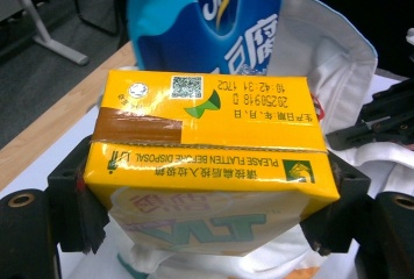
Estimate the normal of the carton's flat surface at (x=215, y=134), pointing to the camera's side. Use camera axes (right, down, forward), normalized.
x=0.10, y=-0.46, z=-0.88

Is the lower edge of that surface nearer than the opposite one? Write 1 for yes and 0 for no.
1

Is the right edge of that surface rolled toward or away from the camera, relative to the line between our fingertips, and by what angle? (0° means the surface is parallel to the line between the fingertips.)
Toward the camera by 1°.

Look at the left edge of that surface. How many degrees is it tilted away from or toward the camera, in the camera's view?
Toward the camera by 8°.

